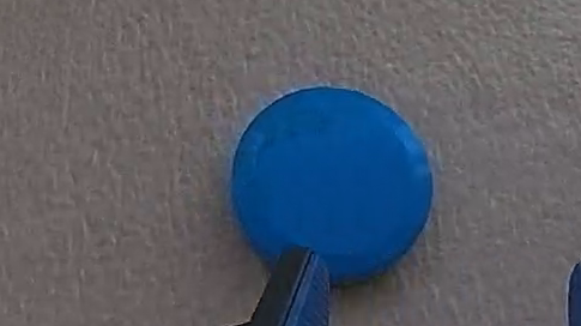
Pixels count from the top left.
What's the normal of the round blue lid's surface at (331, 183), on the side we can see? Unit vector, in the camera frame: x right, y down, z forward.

(0.07, -0.32, -0.95)

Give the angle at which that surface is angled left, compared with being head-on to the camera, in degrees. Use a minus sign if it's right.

-7

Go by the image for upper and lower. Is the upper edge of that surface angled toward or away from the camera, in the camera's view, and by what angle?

Away by 17°.

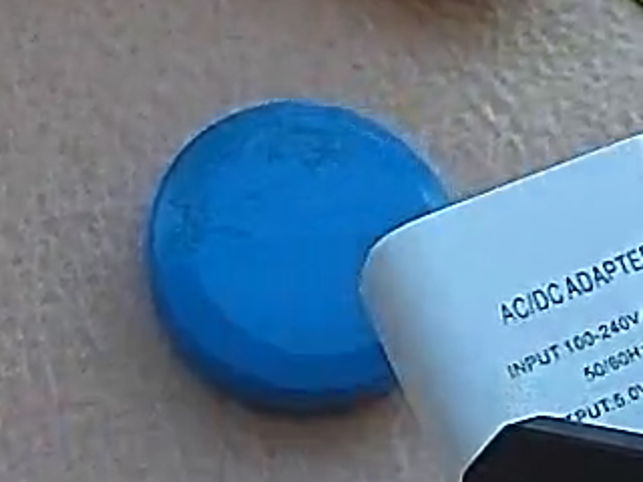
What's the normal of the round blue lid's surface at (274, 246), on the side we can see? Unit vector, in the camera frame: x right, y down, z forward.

(0.14, -0.42, -0.90)

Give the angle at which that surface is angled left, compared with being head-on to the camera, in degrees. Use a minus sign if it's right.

-7

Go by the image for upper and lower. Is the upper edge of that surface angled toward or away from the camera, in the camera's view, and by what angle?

Away by 25°.

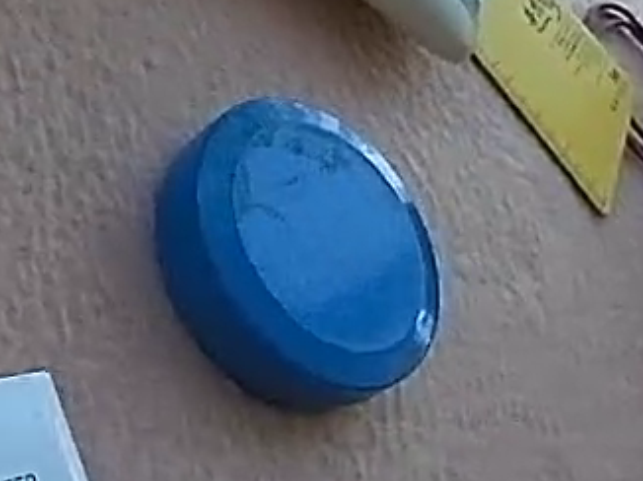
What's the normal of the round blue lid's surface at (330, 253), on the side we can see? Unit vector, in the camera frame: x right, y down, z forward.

(0.63, -0.40, -0.67)

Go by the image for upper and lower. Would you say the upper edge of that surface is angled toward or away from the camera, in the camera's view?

Away.

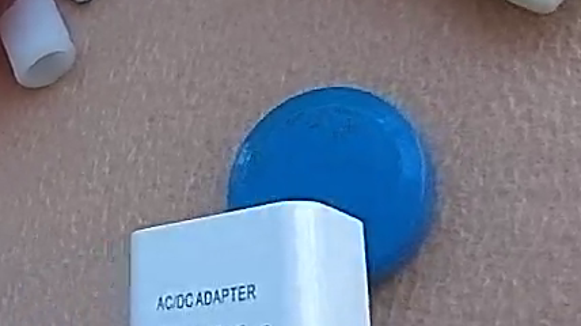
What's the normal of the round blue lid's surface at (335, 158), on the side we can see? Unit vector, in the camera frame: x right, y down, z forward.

(-0.37, -0.33, -0.87)

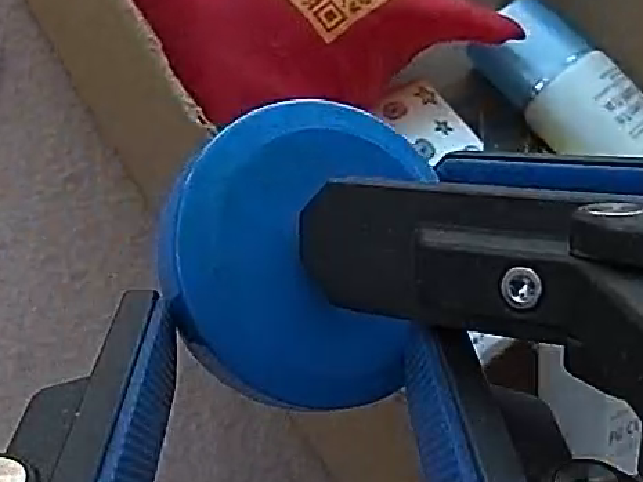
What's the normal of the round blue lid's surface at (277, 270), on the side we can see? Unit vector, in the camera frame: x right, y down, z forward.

(0.17, -0.25, -0.95)

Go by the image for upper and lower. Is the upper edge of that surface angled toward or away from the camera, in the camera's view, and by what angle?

Away by 13°.

